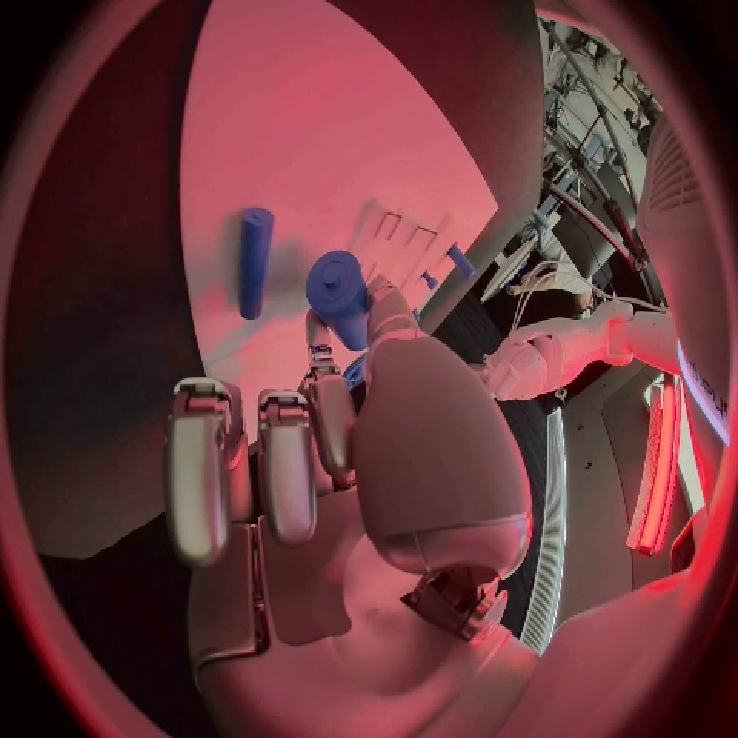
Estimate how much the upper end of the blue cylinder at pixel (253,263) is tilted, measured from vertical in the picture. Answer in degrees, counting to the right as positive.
5
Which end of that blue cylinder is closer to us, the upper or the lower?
Upper
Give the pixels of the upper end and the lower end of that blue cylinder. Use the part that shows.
(259,208) and (249,319)
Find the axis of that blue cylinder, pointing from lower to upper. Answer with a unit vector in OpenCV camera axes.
(0.46, -0.52, -0.72)
